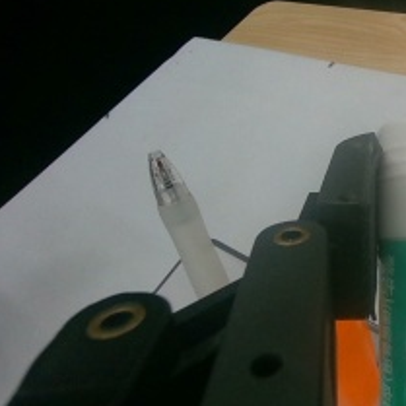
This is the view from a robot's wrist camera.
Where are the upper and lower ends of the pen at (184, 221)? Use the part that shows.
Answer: (154, 151) and (213, 291)
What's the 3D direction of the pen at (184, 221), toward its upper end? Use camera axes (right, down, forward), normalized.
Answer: (-0.34, -0.90, -0.26)
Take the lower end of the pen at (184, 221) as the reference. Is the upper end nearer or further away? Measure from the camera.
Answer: Nearer
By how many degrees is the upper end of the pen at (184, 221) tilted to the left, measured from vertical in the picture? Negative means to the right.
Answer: 23
